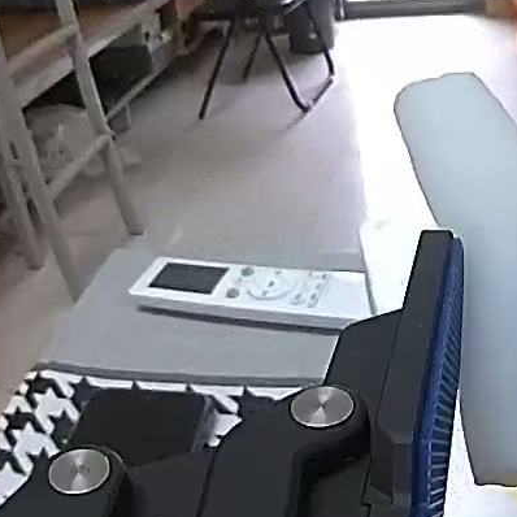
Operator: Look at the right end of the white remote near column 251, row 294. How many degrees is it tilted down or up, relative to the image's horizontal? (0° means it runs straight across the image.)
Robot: down by 7°
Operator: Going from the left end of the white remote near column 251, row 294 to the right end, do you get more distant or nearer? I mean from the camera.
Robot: nearer
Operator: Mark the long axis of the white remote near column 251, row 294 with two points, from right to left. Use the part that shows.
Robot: column 373, row 307 and column 130, row 277
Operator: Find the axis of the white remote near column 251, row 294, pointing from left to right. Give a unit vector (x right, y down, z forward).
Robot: [0.90, 0.08, -0.42]
